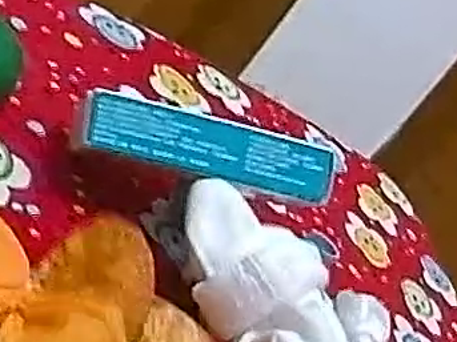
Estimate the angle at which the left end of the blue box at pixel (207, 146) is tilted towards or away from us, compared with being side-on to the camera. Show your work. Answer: Ends: left (77, 113); right (335, 183)
Axis, right to left (right, down, forward): x=-0.93, y=-0.23, z=-0.28
Result: 15° towards us
